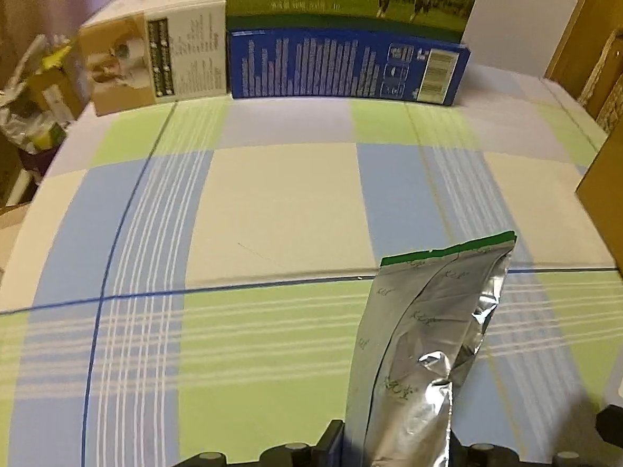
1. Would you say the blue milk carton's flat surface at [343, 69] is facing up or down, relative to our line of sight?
Down.
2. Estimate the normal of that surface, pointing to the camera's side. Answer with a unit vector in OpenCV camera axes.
x=0.05, y=0.71, z=-0.70
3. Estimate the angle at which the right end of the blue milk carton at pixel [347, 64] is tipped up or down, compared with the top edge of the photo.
2 degrees down.
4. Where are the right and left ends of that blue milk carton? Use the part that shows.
[466, 76] and [227, 67]
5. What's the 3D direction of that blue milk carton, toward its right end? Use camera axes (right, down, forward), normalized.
x=1.00, y=-0.03, z=0.04
